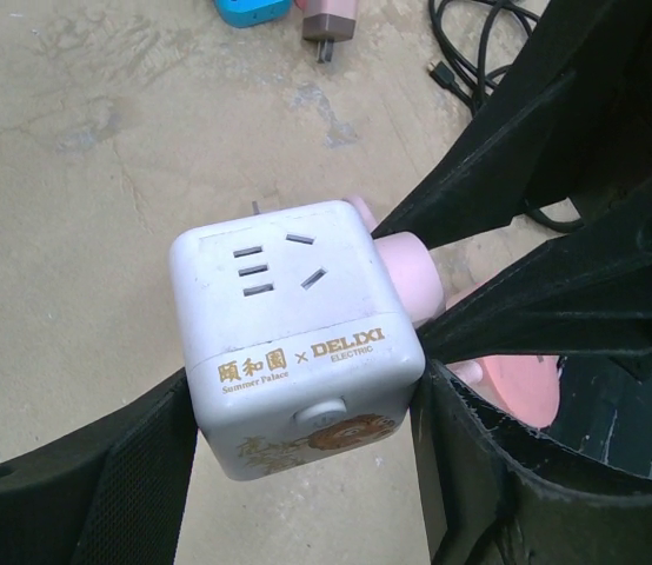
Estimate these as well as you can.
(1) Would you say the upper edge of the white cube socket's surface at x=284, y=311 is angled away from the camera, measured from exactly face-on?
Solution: Yes
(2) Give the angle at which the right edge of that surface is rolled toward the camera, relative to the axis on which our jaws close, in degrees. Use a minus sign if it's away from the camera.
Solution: -2
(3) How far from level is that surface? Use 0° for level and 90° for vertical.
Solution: 25°
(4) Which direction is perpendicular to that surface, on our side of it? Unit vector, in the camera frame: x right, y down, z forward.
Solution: x=0.02, y=-0.51, z=-0.86
